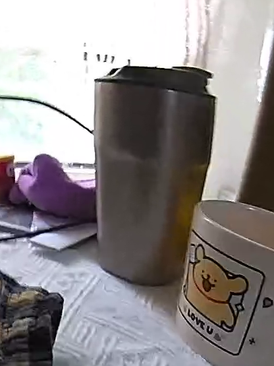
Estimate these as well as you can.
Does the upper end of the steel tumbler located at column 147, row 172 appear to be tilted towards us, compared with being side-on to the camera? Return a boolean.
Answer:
True
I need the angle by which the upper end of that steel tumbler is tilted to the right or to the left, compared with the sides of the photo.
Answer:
4 degrees to the right.
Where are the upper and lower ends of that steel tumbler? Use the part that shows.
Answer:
column 150, row 62 and column 136, row 284
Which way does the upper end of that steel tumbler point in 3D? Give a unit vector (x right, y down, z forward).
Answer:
(0.10, -0.97, -0.24)
